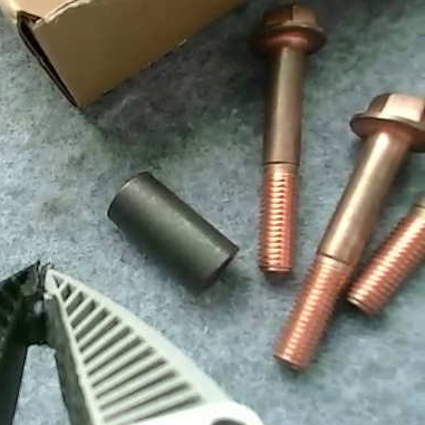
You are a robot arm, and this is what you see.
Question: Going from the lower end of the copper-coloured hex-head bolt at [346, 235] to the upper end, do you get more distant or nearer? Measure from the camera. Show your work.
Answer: Ends: upper [409, 96]; lower [288, 365]
Axis, lower to upper (right, down, forward): (0.40, -0.91, 0.12)
Result: more distant

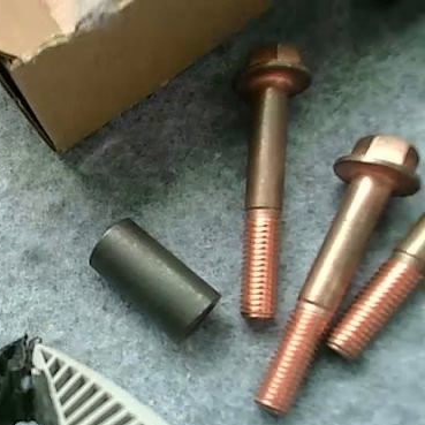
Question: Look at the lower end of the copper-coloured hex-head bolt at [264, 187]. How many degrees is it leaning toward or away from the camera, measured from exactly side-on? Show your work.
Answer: Ends: lower [257, 318]; upper [273, 44]
Axis, upper to lower (right, down, forward): (-0.05, 0.97, -0.25)
Result: toward by 18°

